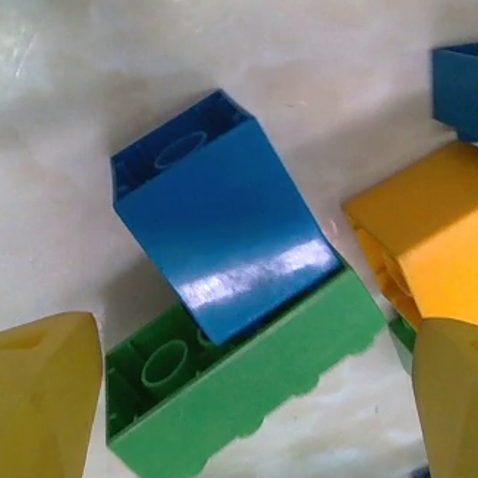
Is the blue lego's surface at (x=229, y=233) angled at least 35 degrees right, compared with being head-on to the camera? nope
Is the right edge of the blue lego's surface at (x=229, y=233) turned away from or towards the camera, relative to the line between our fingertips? away
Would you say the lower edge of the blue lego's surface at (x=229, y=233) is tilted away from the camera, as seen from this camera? yep
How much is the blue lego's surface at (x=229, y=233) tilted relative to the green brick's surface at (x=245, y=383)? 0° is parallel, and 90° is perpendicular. 1 degree
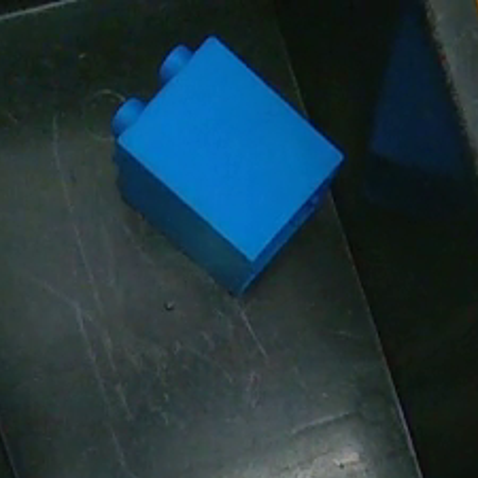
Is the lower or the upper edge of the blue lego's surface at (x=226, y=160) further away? upper
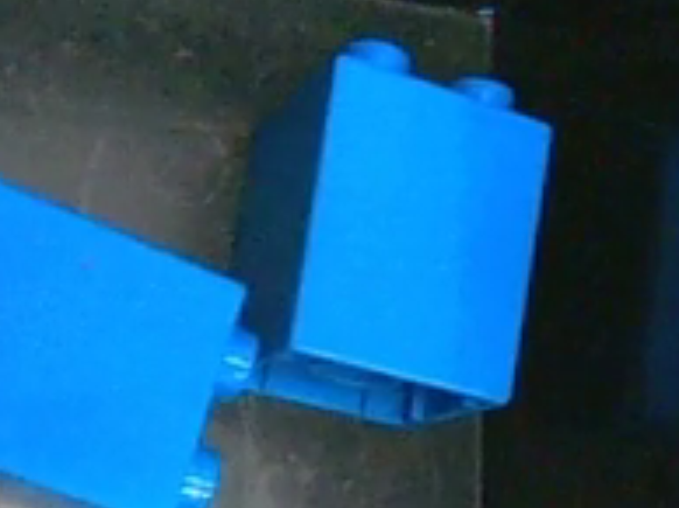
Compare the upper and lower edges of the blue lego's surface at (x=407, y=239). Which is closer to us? lower
